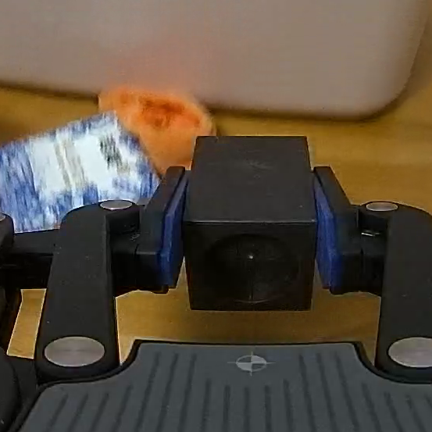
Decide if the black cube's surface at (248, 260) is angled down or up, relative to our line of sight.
down
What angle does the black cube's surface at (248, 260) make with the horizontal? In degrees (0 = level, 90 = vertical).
73 degrees
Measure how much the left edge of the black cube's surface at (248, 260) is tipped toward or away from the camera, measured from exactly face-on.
away by 2 degrees
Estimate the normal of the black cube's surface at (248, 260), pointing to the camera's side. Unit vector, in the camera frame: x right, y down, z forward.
(-0.08, 0.61, -0.79)
